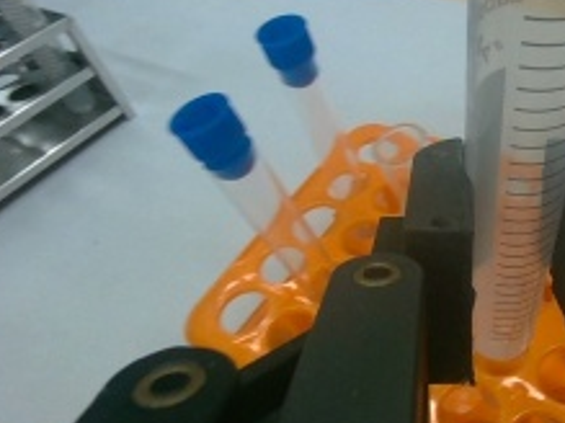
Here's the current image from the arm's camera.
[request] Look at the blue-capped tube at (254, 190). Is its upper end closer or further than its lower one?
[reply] closer
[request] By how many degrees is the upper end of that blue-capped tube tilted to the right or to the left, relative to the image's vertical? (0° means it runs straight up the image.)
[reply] to the left by 36 degrees
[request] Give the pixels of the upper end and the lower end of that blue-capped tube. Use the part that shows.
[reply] (189, 102) and (315, 273)
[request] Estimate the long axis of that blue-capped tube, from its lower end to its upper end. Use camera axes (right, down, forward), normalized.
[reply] (-0.41, -0.60, -0.69)
